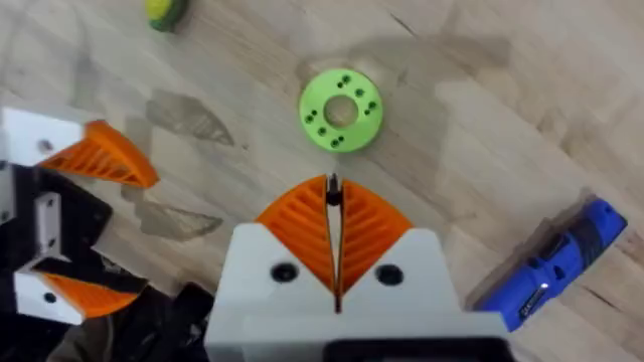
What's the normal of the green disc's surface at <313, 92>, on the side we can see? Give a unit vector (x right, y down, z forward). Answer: [-0.08, 0.36, -0.93]
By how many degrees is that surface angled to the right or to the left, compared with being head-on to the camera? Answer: Left by 6°
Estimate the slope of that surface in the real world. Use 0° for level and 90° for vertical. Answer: 3°
